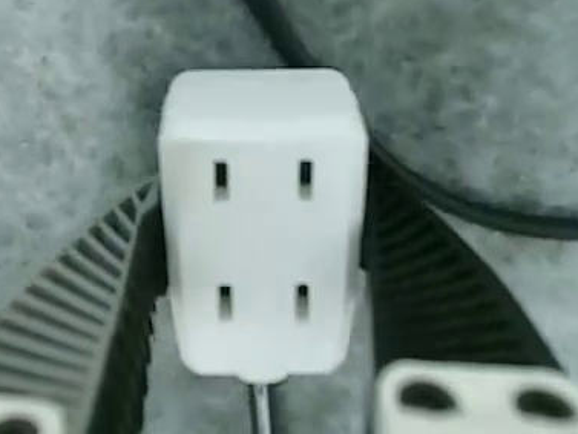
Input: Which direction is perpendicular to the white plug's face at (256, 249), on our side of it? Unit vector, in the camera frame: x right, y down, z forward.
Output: [0.04, 0.56, -0.82]
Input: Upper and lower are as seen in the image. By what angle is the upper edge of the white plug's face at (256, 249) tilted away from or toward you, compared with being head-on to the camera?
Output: Toward by 37°
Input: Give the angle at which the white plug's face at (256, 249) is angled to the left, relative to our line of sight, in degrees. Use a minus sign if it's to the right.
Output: 0
